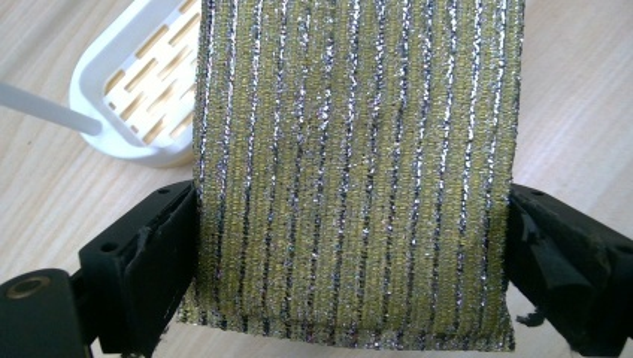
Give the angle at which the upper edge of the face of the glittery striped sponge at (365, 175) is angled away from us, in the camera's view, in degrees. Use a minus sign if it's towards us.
0
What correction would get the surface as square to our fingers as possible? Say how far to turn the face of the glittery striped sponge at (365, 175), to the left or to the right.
Turn it 4 degrees right
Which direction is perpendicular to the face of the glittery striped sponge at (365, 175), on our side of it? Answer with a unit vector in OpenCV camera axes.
x=-0.06, y=0.02, z=-1.00
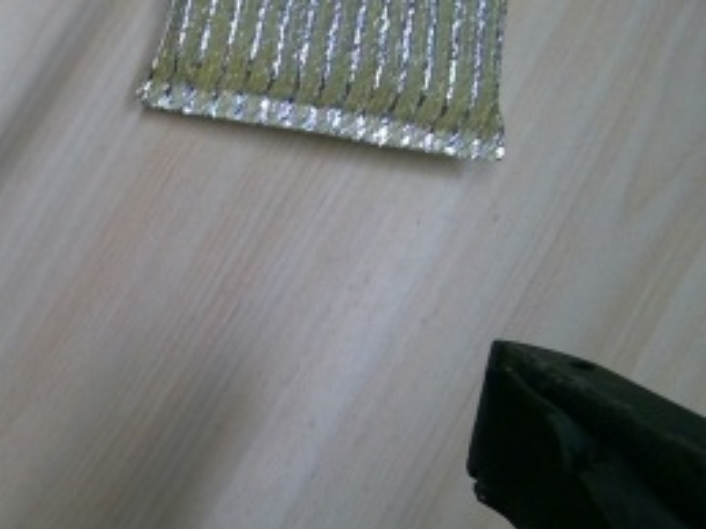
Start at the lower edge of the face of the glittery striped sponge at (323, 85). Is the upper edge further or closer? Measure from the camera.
Further
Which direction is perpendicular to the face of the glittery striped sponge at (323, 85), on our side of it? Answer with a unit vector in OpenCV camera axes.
x=0.34, y=-0.22, z=-0.91
